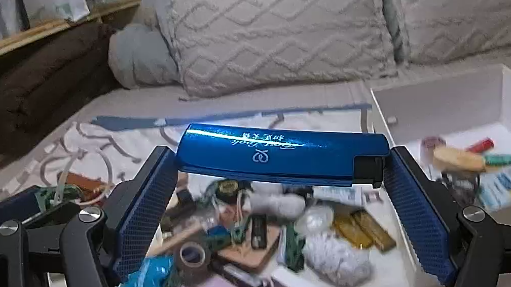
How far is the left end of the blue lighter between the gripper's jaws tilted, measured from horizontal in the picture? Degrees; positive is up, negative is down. 3
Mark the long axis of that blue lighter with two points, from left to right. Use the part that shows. (175, 148) and (390, 160)
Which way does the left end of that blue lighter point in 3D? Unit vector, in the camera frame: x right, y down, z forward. [-0.98, -0.06, 0.19]
